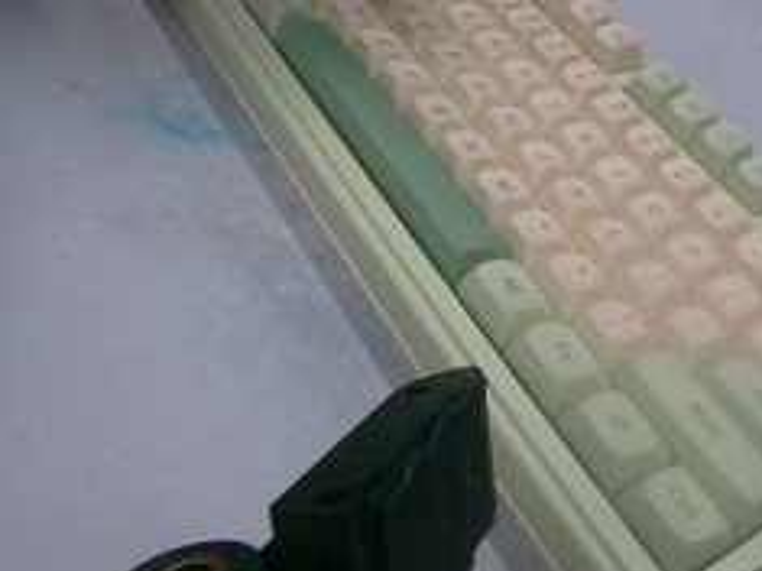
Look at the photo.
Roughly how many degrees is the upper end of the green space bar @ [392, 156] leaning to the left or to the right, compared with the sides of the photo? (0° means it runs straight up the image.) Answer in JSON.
{"direction": "left", "degrees": 37}
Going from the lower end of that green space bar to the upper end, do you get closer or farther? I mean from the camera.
Farther.
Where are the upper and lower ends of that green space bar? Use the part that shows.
[289, 17] and [479, 272]
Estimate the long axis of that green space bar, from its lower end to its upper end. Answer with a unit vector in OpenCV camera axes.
(-0.39, -0.65, 0.66)
